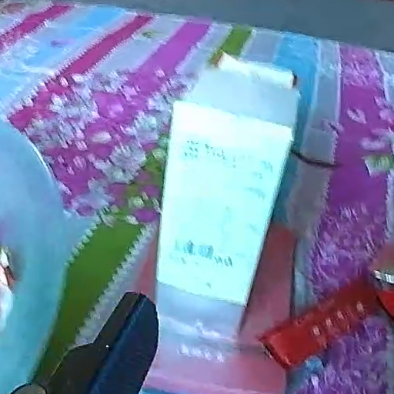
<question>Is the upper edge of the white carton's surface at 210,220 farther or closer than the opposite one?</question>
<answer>closer</answer>
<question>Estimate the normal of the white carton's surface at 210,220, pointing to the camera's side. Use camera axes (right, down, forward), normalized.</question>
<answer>x=-0.24, y=0.57, z=-0.79</answer>
